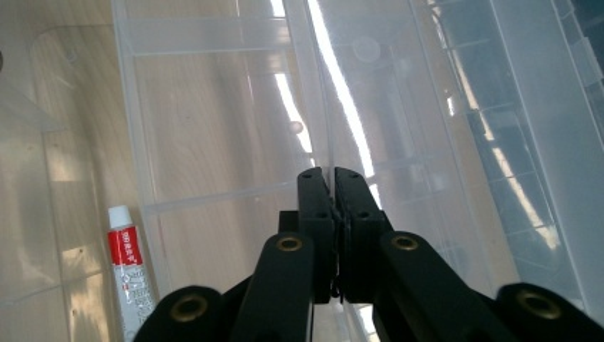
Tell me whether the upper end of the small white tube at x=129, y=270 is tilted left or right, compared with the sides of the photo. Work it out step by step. Ends: upper x=116, y=207; lower x=142, y=337
Result: left
